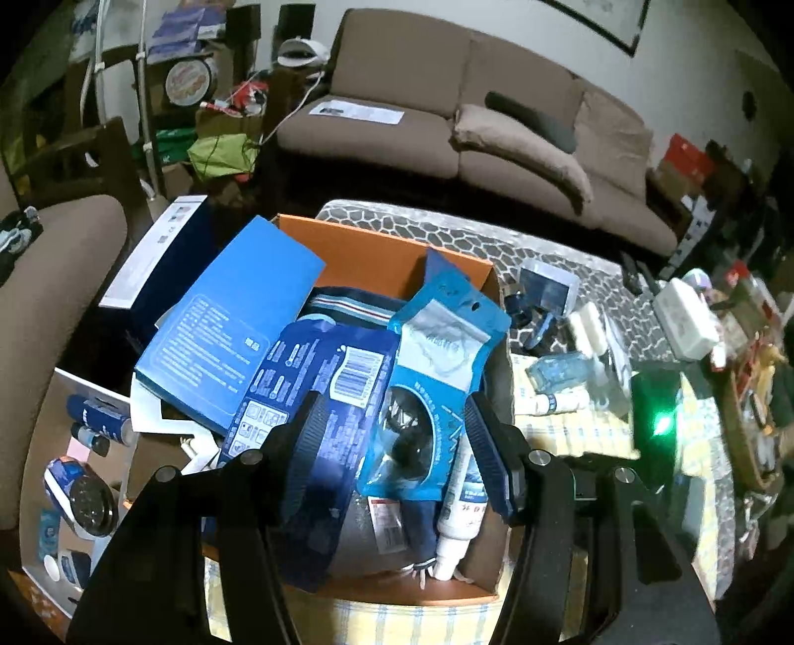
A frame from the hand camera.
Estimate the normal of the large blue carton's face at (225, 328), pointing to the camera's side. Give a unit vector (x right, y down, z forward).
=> (0.63, -0.40, -0.66)
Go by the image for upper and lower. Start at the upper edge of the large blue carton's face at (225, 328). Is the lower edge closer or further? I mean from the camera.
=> Closer.
